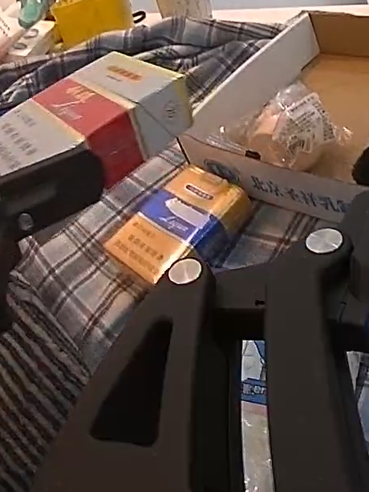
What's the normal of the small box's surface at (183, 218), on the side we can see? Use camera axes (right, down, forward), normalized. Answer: x=-0.33, y=-0.65, z=-0.68
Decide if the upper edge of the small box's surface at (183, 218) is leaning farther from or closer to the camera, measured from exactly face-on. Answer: farther
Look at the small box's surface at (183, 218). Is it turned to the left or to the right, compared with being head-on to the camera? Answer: left
